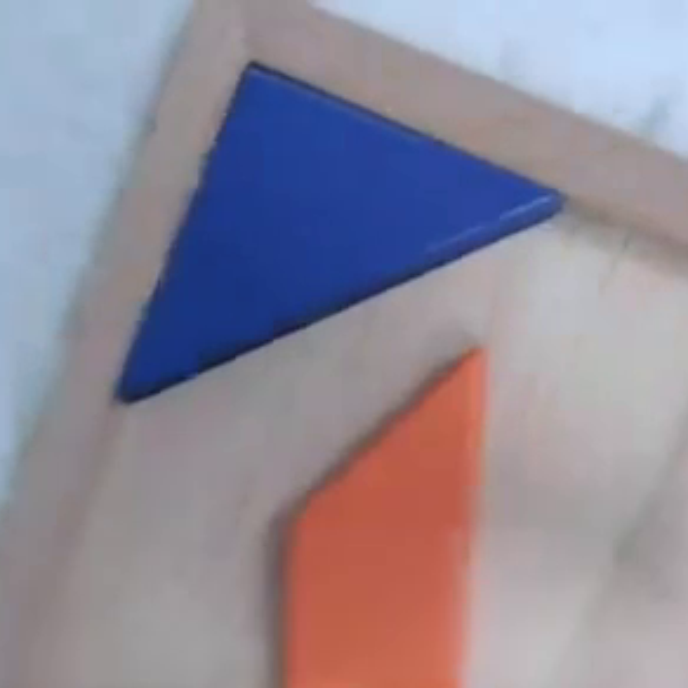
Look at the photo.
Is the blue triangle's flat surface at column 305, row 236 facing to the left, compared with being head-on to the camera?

Yes.

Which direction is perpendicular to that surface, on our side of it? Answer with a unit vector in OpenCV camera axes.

(-0.22, -0.05, -0.97)

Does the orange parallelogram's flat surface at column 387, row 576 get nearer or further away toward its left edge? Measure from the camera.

Further away.

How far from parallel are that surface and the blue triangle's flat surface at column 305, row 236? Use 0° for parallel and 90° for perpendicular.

2°.

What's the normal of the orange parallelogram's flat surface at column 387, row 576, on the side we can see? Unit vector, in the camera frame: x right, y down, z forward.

(-0.20, -0.06, -0.98)

